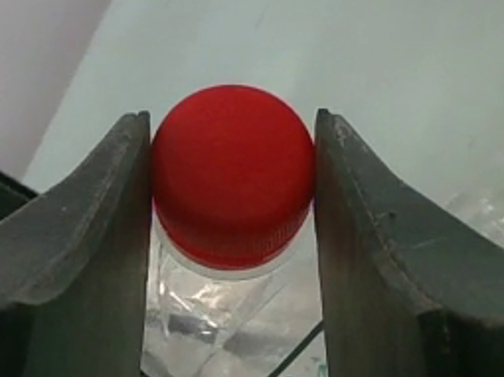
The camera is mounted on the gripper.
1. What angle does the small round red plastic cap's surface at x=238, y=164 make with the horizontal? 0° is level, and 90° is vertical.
44°.
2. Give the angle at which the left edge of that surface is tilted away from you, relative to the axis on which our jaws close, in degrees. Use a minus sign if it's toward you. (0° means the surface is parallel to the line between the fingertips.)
-2
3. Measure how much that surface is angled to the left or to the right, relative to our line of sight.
2° to the right.
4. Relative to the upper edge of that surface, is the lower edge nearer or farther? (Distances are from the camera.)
Nearer.
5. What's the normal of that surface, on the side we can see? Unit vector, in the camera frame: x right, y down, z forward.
(0.04, -0.23, -0.97)
